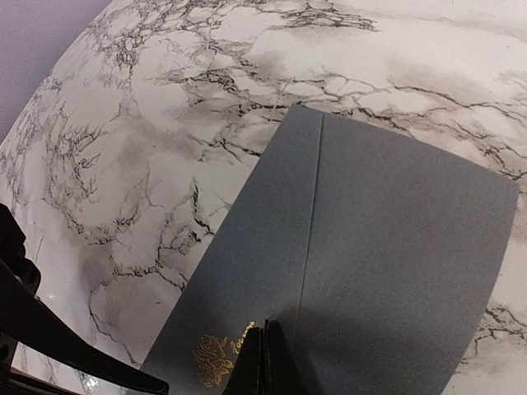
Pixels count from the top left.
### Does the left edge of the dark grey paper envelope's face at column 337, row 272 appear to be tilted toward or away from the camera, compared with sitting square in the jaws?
away

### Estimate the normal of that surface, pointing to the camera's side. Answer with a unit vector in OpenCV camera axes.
[-0.37, -0.36, -0.85]

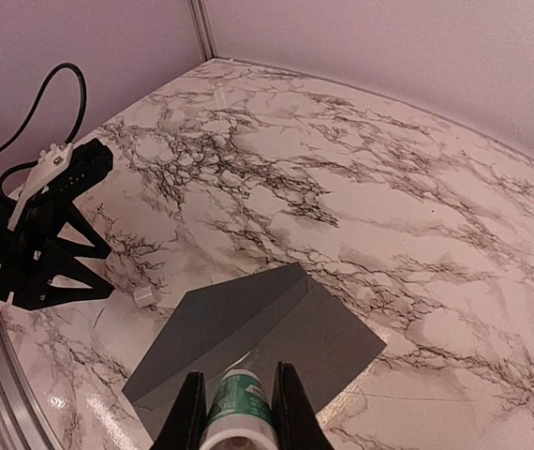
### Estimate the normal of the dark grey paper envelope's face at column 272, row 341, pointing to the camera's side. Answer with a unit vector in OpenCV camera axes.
[-0.09, -0.64, -0.77]

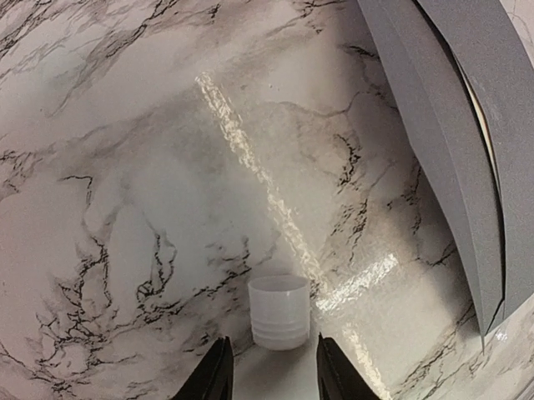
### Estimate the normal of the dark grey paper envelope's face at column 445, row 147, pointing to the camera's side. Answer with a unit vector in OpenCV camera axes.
[0.04, 0.01, -1.00]

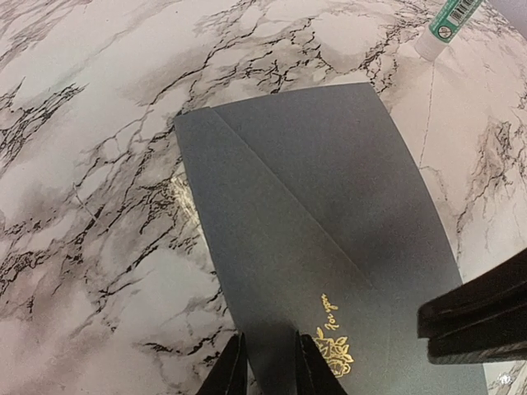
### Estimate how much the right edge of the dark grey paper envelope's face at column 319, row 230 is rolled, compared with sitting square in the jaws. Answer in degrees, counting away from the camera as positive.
8

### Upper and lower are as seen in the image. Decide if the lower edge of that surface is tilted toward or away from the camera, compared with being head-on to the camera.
toward

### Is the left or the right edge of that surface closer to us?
left

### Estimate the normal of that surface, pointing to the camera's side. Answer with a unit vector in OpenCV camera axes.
[0.11, -0.32, -0.94]

